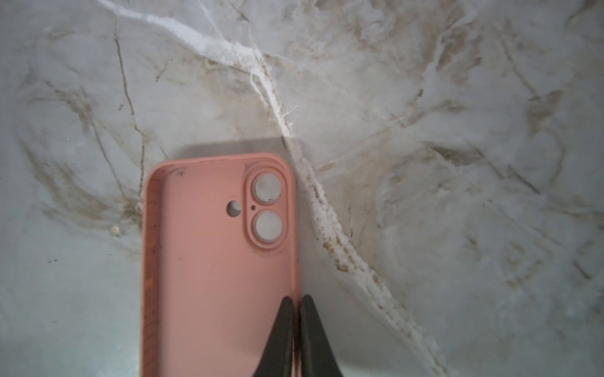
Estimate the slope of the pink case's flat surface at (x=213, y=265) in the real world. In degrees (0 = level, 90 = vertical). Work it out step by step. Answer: Normal (right, down, forward): x=-0.13, y=-0.08, z=-0.99
Up: x=-0.09, y=-0.09, z=-0.99
Result: 3 degrees
